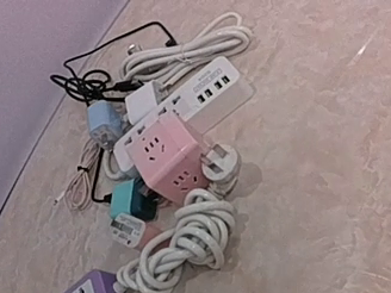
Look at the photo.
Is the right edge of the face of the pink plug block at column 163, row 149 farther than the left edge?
no

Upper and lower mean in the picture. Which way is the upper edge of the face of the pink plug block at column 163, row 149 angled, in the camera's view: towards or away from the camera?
away

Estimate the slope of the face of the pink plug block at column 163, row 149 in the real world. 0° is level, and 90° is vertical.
0 degrees

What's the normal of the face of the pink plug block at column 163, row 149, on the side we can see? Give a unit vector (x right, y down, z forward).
x=-0.53, y=-0.46, z=-0.72

